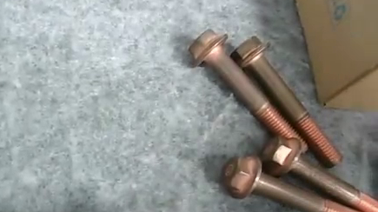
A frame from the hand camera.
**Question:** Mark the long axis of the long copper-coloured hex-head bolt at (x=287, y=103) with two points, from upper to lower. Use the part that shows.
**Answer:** (x=240, y=44) and (x=336, y=164)

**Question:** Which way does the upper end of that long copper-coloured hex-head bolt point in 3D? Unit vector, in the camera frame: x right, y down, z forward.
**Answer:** [-0.61, -0.79, 0.11]

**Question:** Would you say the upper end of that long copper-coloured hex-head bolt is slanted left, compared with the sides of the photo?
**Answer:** Yes

